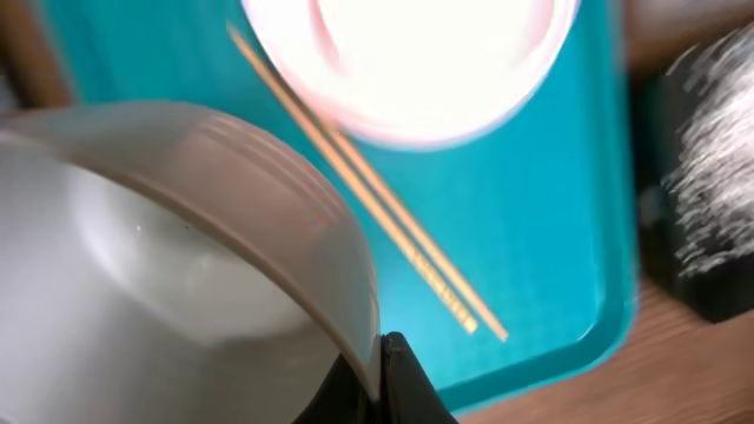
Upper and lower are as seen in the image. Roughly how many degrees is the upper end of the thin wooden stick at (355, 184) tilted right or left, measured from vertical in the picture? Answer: 39 degrees left
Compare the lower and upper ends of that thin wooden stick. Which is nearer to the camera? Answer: Upper
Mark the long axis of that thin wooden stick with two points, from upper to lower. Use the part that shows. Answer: (225, 25) and (475, 330)
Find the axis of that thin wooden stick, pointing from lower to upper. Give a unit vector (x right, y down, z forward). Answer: (-0.61, -0.74, -0.27)
